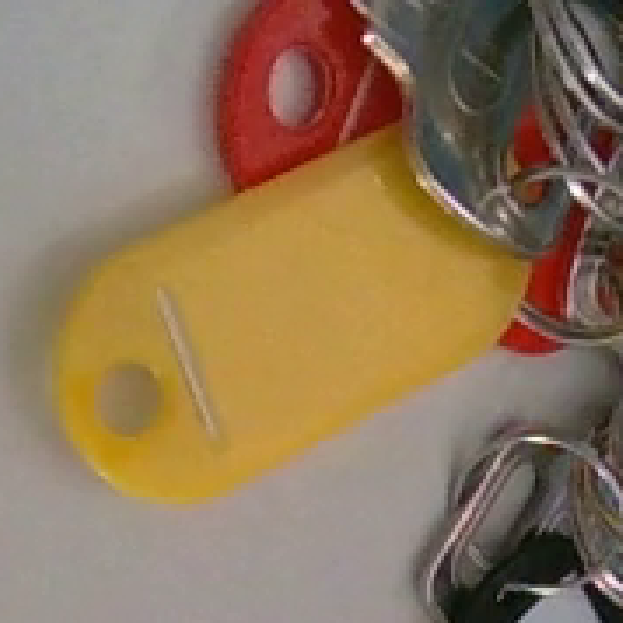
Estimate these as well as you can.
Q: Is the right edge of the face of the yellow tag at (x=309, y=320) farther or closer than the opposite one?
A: Farther
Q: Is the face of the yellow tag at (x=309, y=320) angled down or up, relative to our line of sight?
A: Down
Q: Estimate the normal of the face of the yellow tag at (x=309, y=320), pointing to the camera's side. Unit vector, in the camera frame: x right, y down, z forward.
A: (0.52, 0.17, -0.83)
